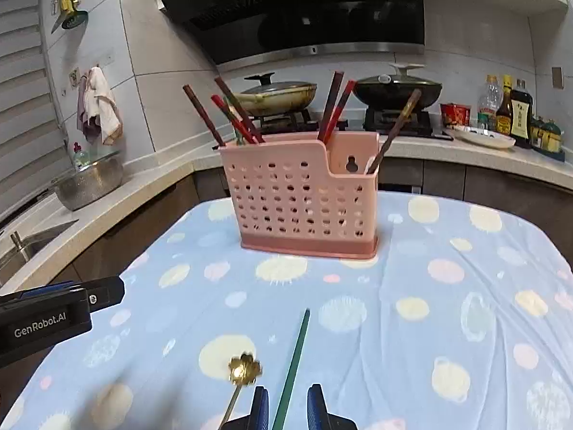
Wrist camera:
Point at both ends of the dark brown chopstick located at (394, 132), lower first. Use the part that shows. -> (368, 175) and (419, 89)
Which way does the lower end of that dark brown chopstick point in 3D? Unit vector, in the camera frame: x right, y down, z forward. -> (-0.41, 0.85, 0.32)
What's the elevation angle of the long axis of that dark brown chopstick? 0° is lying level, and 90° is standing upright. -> 58°
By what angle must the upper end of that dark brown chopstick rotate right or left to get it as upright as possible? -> Turn it left by 30°
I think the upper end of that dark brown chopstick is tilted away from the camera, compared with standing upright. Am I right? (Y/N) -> Y
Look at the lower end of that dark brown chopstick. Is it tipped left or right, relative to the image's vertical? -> Left
